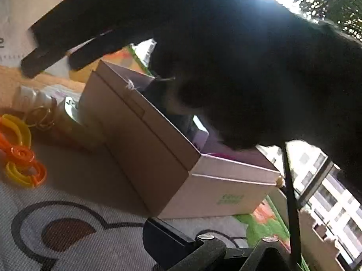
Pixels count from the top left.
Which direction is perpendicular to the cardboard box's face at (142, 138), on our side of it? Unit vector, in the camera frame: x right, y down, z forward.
[-0.63, -0.15, -0.76]

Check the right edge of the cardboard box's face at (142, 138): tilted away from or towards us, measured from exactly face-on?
Towards us

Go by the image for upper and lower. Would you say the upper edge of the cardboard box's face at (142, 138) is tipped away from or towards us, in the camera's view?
Away from us

